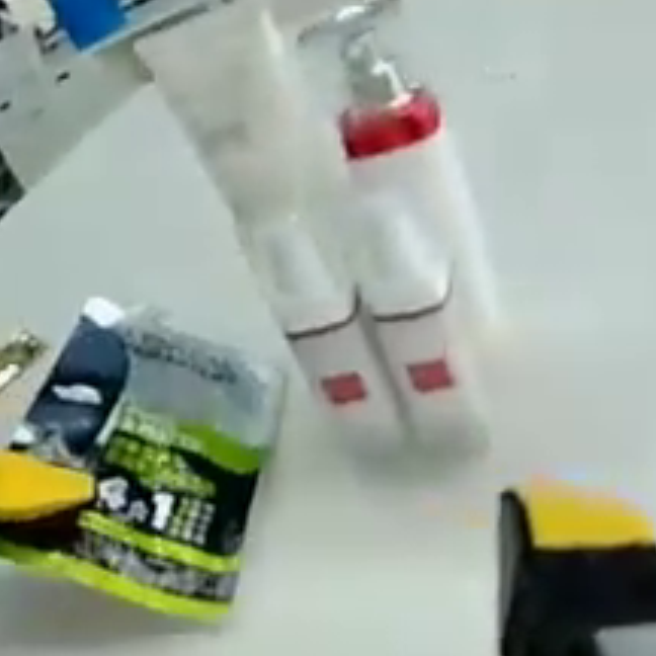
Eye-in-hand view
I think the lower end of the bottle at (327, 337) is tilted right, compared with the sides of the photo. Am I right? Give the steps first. Ends: lower (383, 454); upper (269, 219)
Result: Yes.
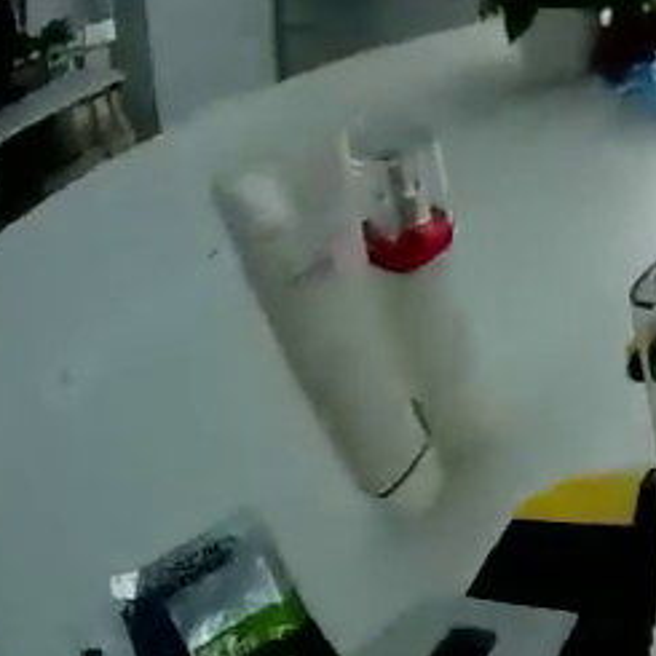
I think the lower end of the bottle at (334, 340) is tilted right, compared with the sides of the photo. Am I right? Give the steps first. Ends: lower (427, 507); upper (267, 162)
Result: Yes.
